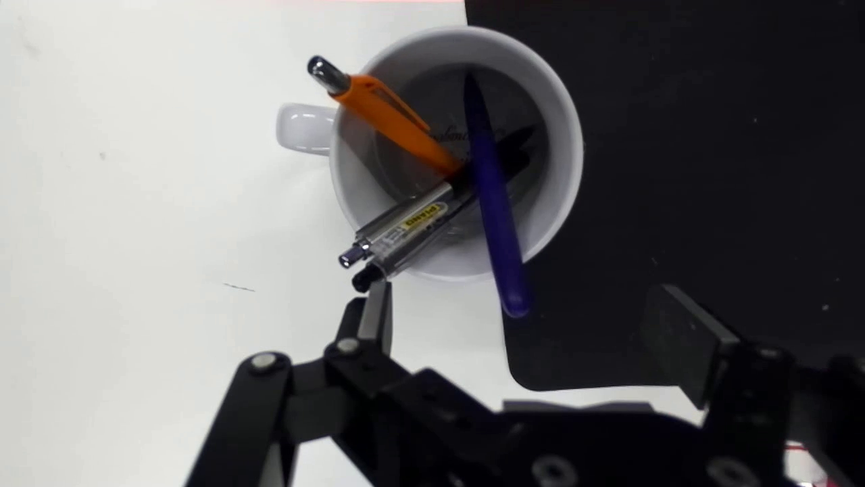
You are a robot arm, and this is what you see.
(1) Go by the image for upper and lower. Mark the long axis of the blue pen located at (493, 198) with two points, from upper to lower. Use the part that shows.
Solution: (466, 74) and (518, 317)
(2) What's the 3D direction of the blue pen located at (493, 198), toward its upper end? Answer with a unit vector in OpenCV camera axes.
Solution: (-0.08, -0.79, 0.61)
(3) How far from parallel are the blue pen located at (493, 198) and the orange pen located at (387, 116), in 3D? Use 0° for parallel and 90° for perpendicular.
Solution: 74°
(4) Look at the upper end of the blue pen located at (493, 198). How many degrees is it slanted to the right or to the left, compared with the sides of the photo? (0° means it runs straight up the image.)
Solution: 12° to the left
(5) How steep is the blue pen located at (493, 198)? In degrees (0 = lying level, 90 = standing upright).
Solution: 50°
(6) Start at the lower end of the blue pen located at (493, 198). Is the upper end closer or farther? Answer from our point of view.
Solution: Farther
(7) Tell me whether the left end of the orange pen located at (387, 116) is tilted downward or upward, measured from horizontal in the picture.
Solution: Upward
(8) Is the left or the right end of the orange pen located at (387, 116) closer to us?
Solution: The left end
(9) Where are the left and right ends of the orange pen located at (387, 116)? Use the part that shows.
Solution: (311, 58) and (457, 169)
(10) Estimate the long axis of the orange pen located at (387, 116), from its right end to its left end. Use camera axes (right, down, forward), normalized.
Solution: (-0.52, -0.23, -0.83)
